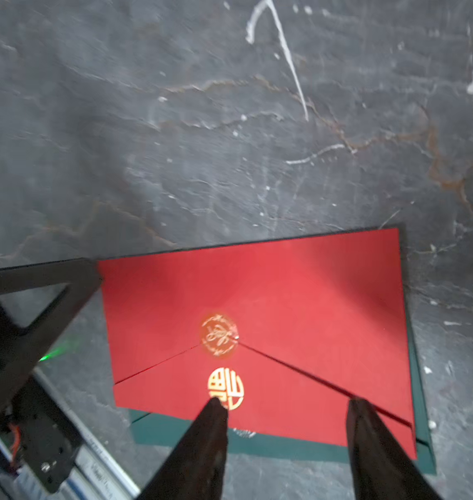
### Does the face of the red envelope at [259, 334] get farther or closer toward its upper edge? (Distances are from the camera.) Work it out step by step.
Normal (right, down, forward): x=-0.52, y=0.10, z=-0.85
Result: Closer.

